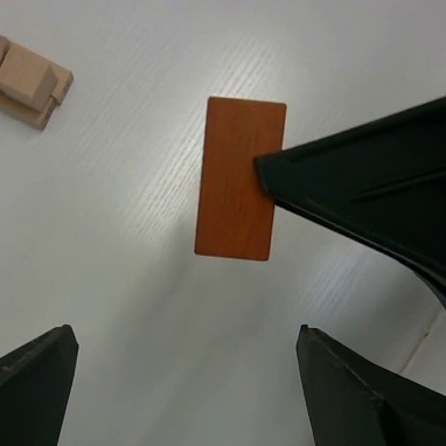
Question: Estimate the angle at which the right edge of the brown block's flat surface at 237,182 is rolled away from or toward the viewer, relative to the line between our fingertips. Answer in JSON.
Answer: {"direction": "toward", "degrees": 3}

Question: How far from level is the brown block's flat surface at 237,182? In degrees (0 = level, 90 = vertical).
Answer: 14 degrees

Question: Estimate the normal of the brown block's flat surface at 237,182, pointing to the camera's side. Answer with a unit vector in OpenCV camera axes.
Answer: [-0.02, 0.07, -1.00]

